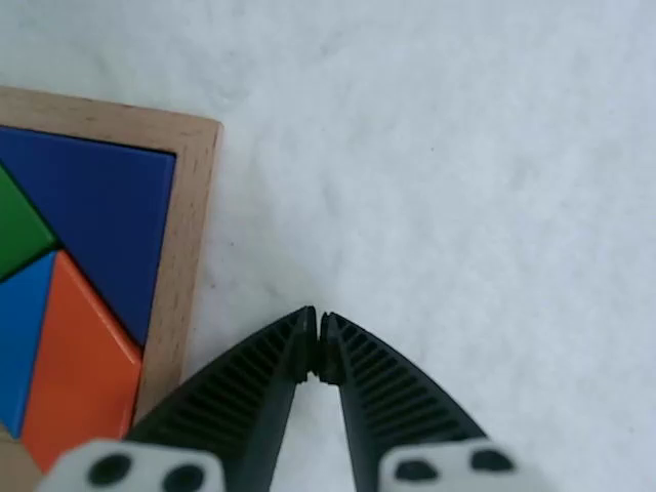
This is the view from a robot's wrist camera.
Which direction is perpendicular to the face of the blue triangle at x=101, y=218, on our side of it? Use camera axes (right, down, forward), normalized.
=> x=0.07, y=0.04, z=-1.00
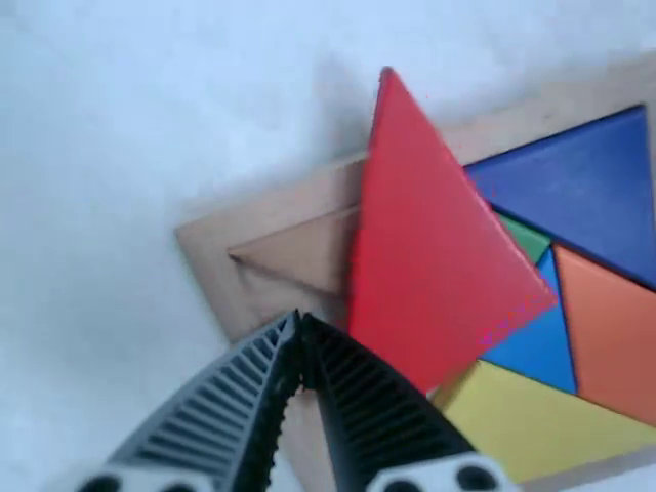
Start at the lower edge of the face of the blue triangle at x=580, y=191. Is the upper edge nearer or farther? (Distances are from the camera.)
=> nearer
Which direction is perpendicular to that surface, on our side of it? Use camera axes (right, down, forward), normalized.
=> x=0.00, y=0.35, z=-0.94
